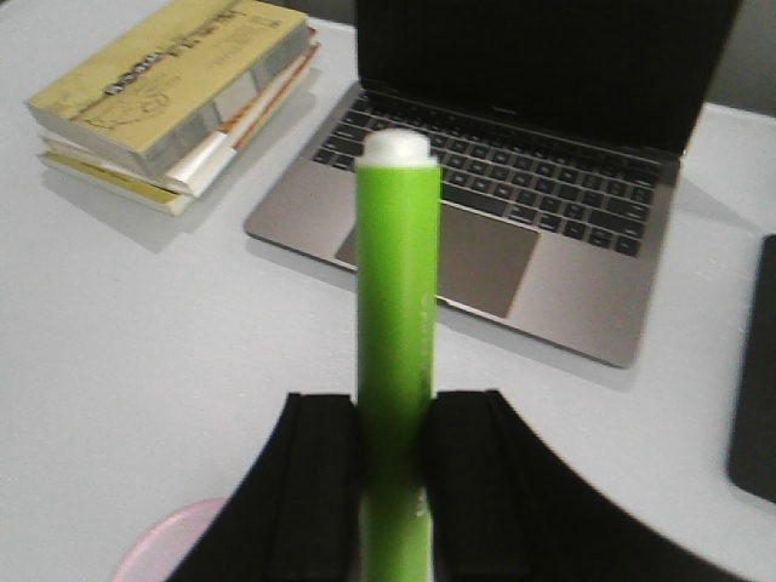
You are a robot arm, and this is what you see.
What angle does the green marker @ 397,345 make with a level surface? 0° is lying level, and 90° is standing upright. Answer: 51 degrees
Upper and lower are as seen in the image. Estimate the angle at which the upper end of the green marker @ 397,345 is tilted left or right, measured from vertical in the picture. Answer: right by 1 degree
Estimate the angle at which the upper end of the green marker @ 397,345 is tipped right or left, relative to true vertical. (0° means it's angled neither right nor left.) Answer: right by 9 degrees
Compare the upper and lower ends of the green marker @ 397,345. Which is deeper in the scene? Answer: lower
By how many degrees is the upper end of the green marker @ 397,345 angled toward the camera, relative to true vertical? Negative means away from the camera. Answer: -38
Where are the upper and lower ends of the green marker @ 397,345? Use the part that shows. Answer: 401,130 and 393,581
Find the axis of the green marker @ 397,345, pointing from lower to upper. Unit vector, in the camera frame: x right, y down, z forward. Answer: (0.01, -0.95, -0.30)
